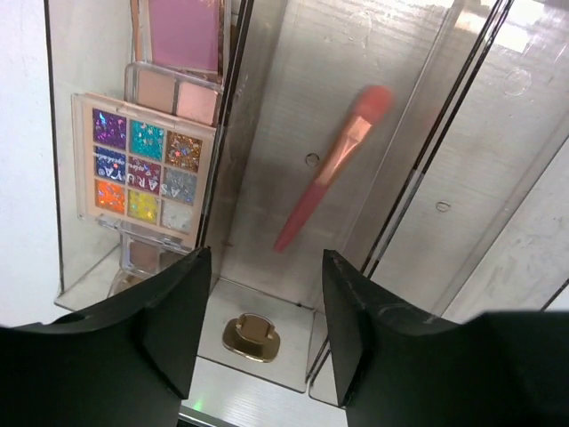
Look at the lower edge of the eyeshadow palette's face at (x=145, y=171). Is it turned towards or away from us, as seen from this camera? Away from us.
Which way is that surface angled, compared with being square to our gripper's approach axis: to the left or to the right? To the left.
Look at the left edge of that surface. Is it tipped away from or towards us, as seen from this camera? Away from us.
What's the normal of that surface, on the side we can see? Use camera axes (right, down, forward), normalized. [-0.14, 0.47, -0.87]
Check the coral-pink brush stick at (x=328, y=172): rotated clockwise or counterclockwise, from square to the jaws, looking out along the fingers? Clockwise.
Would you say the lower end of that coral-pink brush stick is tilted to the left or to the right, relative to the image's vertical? To the left.
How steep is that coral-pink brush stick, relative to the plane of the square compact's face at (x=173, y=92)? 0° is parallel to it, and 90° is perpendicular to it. 20 degrees.
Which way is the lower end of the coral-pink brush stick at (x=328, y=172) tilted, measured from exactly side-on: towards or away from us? Away from us.
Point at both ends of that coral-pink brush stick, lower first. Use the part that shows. (x=276, y=251) and (x=384, y=86)
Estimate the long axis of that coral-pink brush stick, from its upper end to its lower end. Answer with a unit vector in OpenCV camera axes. [-0.46, 0.73, 0.51]
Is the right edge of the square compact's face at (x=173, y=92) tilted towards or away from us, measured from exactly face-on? Towards us.
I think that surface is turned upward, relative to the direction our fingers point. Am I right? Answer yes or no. Yes.
